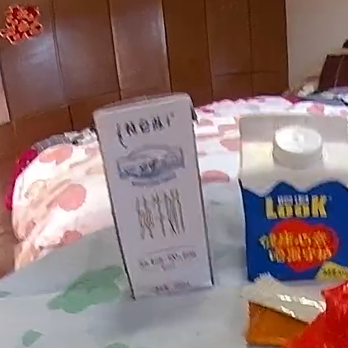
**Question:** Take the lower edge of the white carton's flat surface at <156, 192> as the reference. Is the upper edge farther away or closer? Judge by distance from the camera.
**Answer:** closer

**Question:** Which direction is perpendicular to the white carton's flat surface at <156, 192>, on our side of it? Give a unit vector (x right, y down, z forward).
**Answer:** [0.02, 0.19, -0.98]

